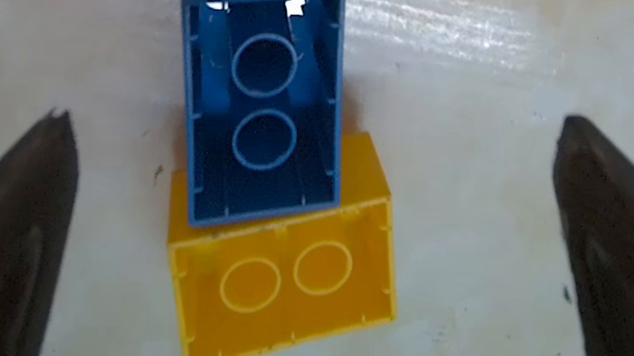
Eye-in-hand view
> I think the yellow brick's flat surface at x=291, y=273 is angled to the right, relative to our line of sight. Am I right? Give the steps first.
Normal (right, down, forward): [0.19, 0.65, -0.74]
Result: Yes.
